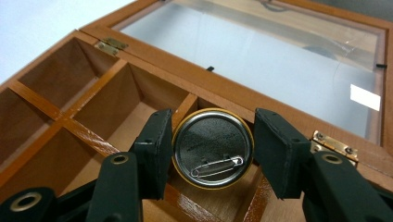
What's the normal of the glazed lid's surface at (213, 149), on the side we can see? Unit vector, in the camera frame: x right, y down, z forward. [-0.05, -0.09, -0.99]
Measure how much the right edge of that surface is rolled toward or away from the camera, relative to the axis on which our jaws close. Toward by 3 degrees.
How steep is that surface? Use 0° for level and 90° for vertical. 25 degrees.
